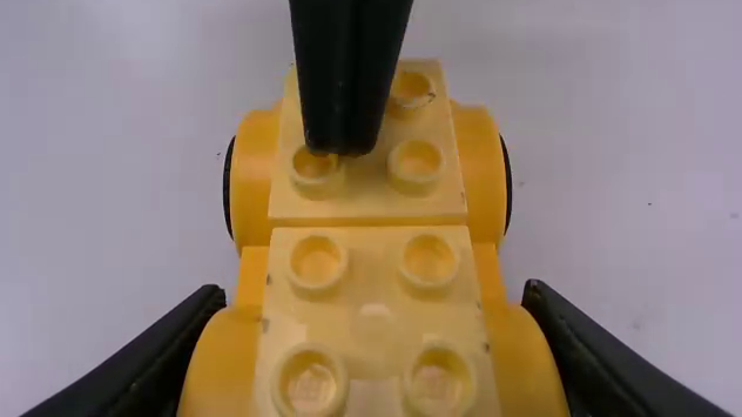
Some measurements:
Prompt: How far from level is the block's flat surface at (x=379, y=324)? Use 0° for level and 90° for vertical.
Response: 3°

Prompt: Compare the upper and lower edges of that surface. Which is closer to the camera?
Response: The lower edge

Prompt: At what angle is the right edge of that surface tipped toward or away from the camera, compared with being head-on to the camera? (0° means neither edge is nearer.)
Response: Away from the camera by 2°

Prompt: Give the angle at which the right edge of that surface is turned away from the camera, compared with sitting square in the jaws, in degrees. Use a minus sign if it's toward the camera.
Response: 1

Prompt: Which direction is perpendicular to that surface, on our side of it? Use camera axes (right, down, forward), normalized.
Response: x=0.01, y=-0.46, z=-0.89

